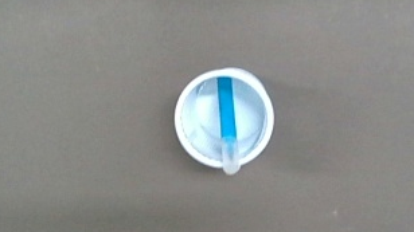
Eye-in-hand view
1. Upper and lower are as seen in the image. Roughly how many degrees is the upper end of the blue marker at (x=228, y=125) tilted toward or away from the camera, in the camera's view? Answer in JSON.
{"direction": "away", "degrees": 40}
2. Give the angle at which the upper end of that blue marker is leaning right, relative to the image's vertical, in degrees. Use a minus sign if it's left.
-5
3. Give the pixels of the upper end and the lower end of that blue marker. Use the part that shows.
(x=224, y=76) and (x=232, y=174)
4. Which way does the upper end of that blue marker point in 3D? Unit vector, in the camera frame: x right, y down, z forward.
[-0.04, -0.75, 0.66]
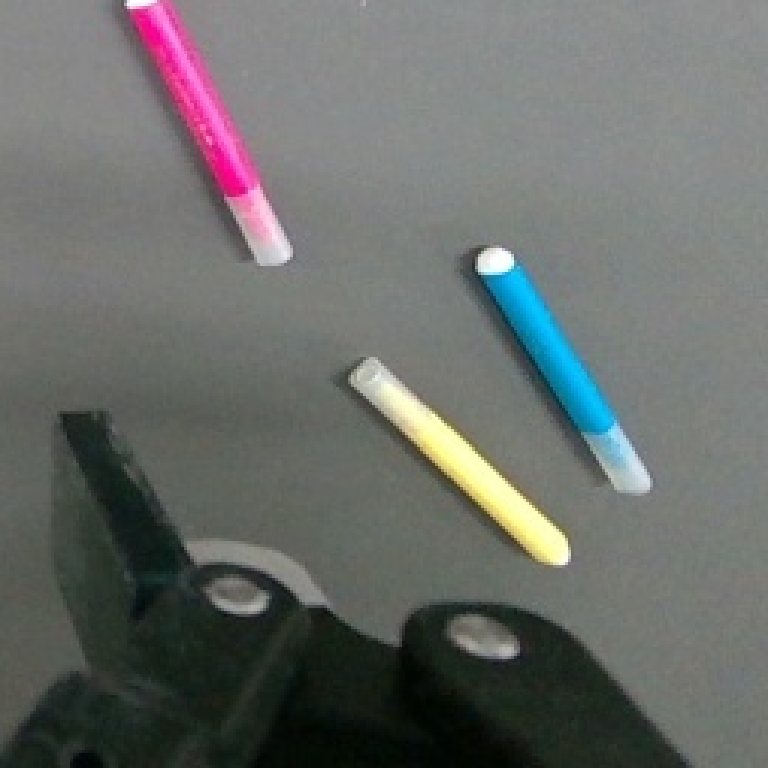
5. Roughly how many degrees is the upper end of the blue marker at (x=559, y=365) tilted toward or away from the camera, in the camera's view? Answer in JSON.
{"direction": "toward", "degrees": 38}
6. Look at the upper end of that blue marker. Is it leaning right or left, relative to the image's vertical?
Left
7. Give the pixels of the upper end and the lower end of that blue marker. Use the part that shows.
(x=486, y=248) and (x=640, y=494)
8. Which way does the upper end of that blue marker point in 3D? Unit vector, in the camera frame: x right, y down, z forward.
[-0.41, -0.70, -0.58]
